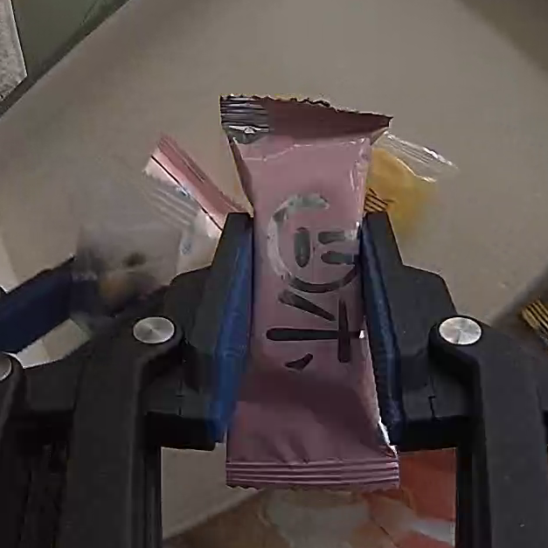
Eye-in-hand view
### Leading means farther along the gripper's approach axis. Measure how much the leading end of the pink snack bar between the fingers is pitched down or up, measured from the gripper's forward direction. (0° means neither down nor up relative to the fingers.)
54 degrees up

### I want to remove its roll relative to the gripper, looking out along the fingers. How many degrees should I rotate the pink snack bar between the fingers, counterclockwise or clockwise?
turn it 1 degree clockwise

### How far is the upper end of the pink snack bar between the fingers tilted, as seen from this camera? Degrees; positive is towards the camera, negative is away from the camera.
0

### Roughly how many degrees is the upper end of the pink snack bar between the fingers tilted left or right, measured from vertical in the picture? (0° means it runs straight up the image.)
1 degree left

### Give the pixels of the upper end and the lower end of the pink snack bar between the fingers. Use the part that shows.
column 305, row 94 and column 309, row 493

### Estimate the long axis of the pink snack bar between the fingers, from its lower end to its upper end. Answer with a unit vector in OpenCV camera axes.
x=0.00, y=-1.00, z=0.03

